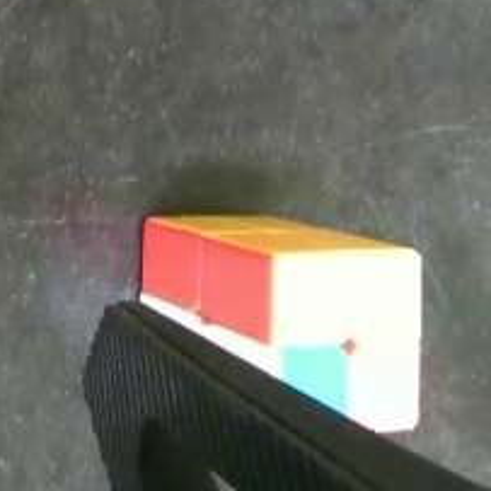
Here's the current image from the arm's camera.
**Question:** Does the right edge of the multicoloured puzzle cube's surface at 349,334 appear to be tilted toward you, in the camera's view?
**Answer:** No

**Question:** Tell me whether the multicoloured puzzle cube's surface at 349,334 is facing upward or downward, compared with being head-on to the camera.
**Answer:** Down

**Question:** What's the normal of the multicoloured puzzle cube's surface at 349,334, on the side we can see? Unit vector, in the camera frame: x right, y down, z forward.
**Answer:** (0.72, 0.19, -0.67)

